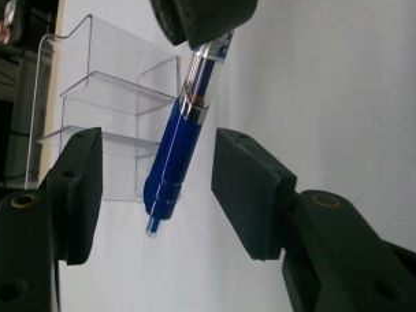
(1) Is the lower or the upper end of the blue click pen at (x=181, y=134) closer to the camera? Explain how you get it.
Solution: Ends: lower (x=149, y=234); upper (x=214, y=27)
Axis, upper to lower (right, down, forward): [-0.32, 0.92, 0.24]
Result: the upper end
